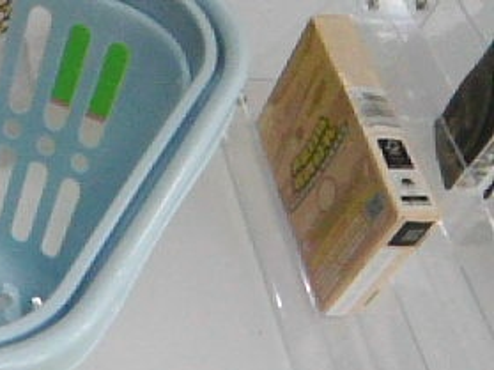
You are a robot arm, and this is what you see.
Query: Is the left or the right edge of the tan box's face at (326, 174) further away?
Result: Left.
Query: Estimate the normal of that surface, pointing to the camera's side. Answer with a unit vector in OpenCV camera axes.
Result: [-0.89, -0.05, -0.45]
